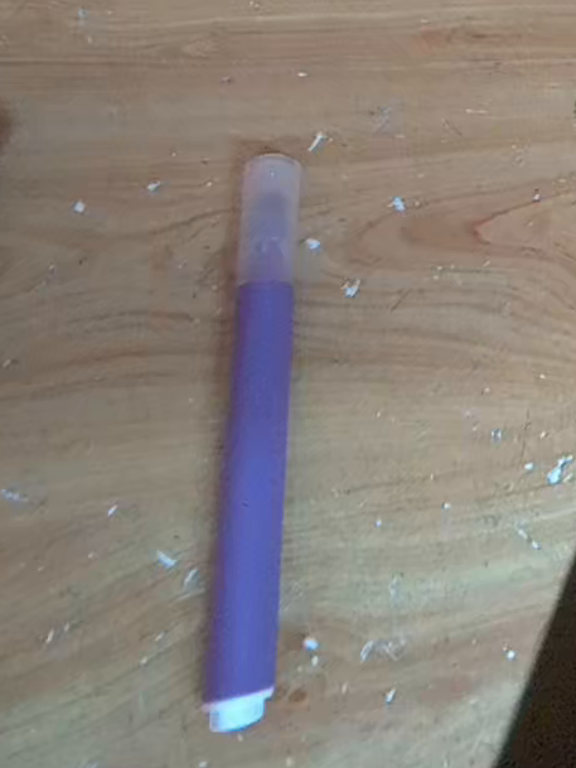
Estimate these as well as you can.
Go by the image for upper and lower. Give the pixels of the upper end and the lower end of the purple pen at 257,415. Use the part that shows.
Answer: 270,155 and 241,728
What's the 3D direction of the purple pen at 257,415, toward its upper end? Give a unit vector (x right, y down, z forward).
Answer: [-0.03, -0.98, 0.18]
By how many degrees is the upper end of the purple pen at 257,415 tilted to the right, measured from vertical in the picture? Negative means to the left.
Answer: 3
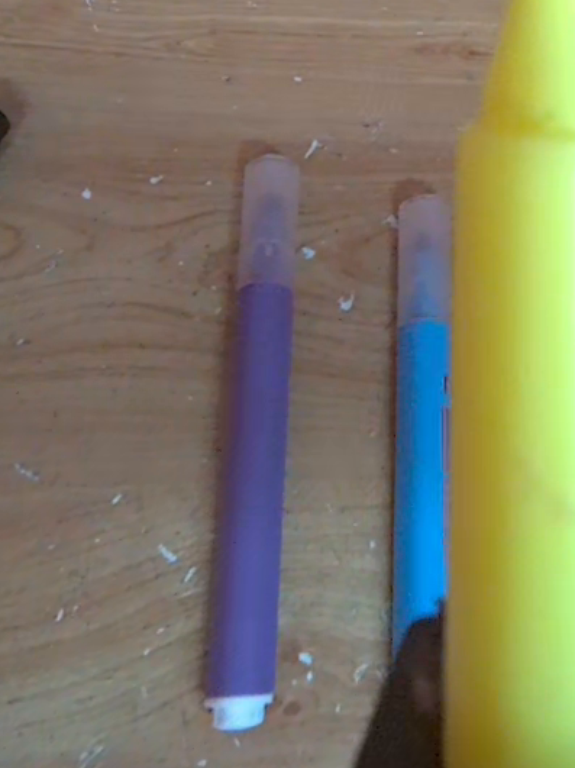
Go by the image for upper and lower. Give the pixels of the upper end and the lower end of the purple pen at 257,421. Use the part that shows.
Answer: 274,155 and 236,730
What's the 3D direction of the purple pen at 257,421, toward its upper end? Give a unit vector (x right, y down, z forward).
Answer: [0.03, -0.97, 0.24]
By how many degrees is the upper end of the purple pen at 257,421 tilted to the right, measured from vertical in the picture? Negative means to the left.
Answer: 4
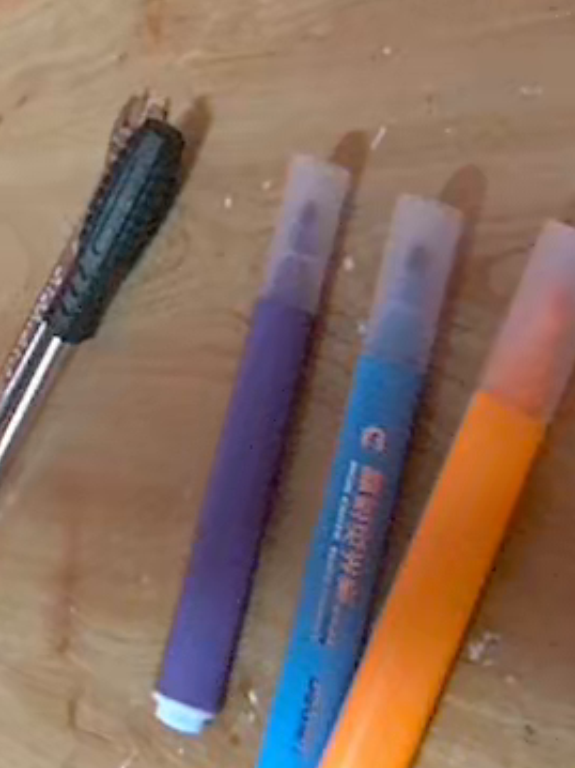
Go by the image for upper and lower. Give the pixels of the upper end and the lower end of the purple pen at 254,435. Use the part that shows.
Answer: 323,159 and 179,731
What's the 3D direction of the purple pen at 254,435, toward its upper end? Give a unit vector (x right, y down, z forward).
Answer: [0.27, -0.96, 0.07]
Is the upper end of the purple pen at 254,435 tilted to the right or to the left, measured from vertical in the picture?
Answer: right
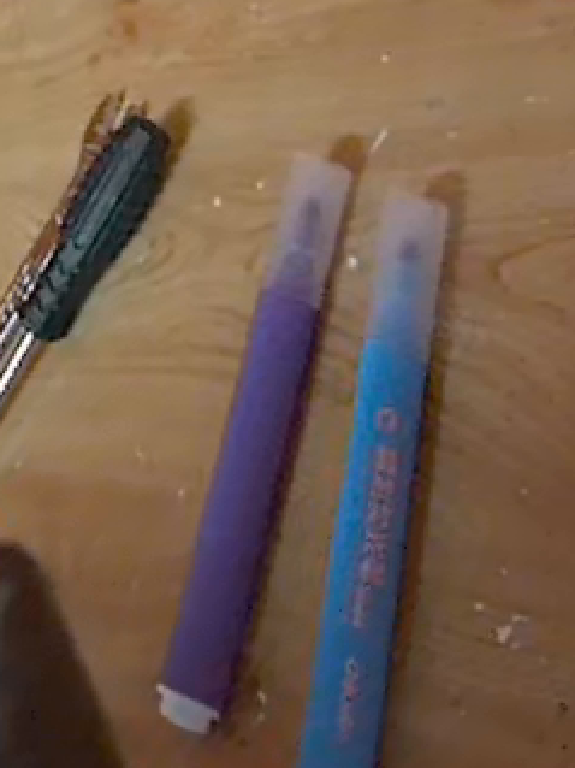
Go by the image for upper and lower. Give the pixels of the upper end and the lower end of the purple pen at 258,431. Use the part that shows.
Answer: 323,159 and 187,731
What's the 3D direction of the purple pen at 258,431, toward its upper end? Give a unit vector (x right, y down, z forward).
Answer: [0.29, -0.94, 0.17]
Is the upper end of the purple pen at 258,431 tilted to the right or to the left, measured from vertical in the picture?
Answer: right
